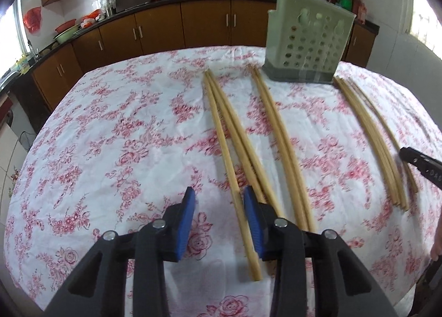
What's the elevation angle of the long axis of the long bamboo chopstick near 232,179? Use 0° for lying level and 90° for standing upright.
1°
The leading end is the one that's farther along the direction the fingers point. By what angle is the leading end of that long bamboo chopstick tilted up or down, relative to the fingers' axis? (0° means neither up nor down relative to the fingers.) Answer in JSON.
{"direction": "up", "degrees": 38}
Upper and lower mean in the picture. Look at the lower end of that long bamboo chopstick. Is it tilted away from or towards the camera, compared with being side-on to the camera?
towards
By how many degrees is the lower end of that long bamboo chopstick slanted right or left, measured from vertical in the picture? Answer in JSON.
{"direction": "right", "degrees": 14}
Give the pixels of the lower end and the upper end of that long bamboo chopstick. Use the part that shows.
257,280 and 205,76
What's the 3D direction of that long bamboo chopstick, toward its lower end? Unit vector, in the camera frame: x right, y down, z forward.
[0.19, 0.82, -0.55]
